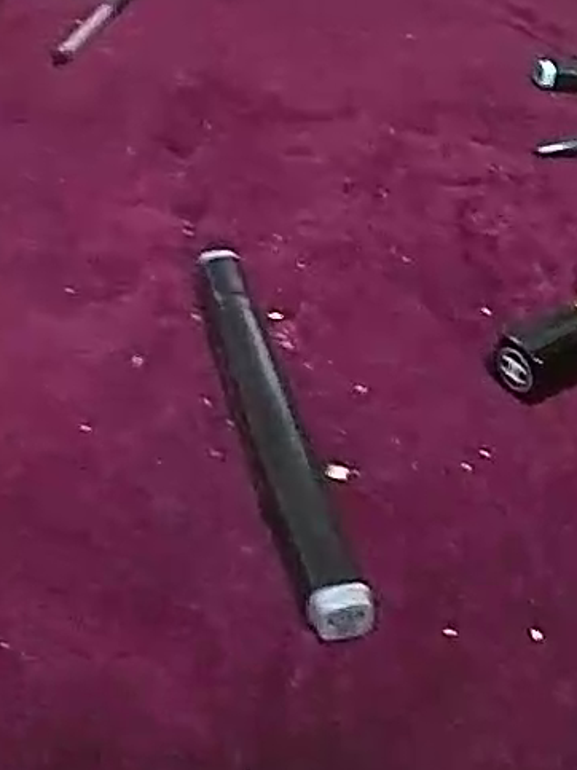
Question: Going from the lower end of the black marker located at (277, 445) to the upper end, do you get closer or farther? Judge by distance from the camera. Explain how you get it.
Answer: Ends: upper (211, 249); lower (350, 641)
Axis, lower to upper (right, down, forward): [-0.24, -0.61, 0.75]
Result: farther

